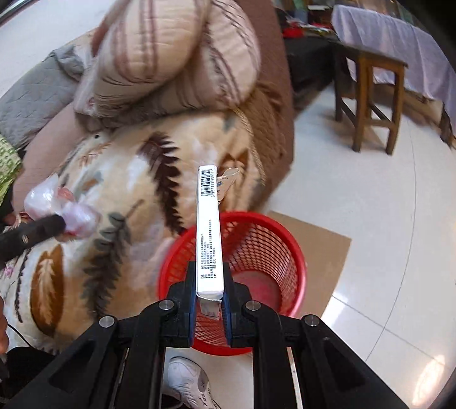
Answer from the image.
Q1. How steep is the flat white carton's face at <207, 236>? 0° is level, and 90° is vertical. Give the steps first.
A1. Normal (right, down, forward): x=0.01, y=-0.67, z=-0.74
Up: x=-0.23, y=-0.61, z=-0.76
Result: 14 degrees.

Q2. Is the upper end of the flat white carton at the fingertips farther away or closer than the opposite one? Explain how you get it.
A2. Ends: upper <205, 165>; lower <211, 319>
Axis, lower to upper (right, down, forward): x=-0.10, y=-0.76, z=0.65
Result: Farther away.

